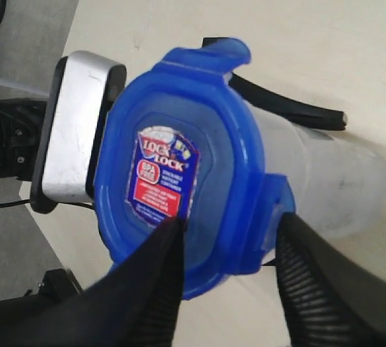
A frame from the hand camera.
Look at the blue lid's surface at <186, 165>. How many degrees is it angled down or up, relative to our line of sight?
Down by 2 degrees.
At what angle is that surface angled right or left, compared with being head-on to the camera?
Left by 45 degrees.
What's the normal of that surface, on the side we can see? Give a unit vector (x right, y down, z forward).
(-0.69, 0.05, -0.72)
